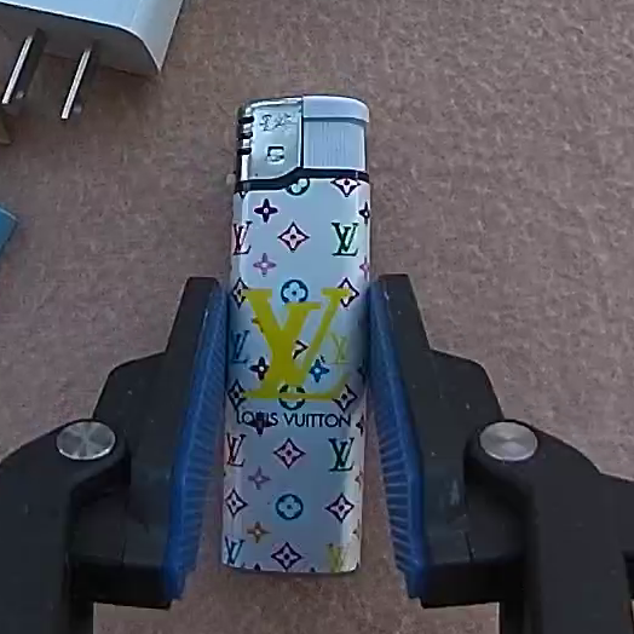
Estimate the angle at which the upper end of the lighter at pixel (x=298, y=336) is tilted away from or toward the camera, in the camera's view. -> toward by 2°
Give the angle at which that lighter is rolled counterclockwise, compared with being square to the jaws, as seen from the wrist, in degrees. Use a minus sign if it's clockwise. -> -3
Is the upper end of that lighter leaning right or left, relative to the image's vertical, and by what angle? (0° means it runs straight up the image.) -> right by 3°
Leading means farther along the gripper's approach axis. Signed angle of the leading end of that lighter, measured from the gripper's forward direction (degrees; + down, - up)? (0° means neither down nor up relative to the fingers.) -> -59
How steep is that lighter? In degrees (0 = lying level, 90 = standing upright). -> 3°
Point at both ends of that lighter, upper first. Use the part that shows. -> (x=309, y=95) and (x=286, y=574)
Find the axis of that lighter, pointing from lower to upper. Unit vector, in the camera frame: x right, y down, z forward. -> [0.04, -1.00, -0.01]
